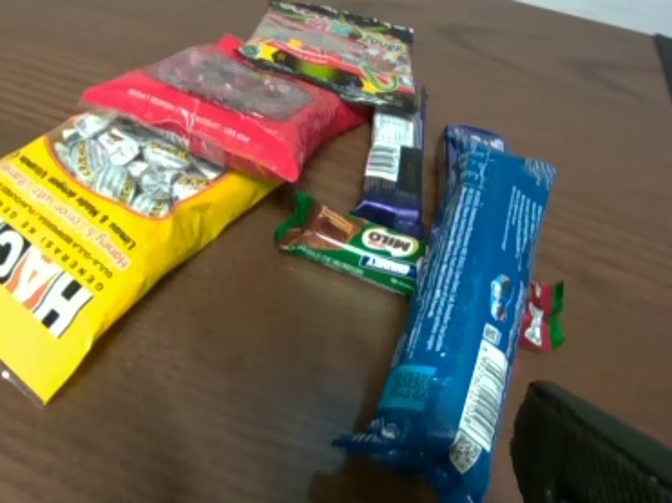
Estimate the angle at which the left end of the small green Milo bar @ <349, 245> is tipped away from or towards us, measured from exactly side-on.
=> 0 degrees.
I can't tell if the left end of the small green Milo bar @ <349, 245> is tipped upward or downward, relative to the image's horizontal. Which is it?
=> Up.
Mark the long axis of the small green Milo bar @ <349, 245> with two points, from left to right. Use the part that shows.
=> <280, 218> and <420, 273>
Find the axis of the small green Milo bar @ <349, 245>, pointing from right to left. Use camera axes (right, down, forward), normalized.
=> (-0.93, -0.37, 0.02)
